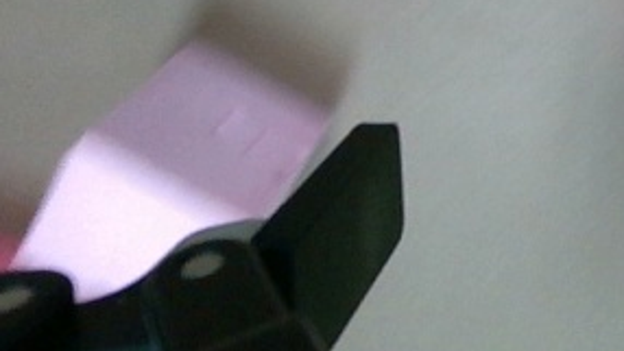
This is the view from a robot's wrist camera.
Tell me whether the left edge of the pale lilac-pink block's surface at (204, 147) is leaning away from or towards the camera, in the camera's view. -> towards the camera
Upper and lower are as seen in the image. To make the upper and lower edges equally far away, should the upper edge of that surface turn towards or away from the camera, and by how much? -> turn it towards the camera by 40 deg
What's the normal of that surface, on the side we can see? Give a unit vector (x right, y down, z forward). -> [0.32, -0.60, -0.74]
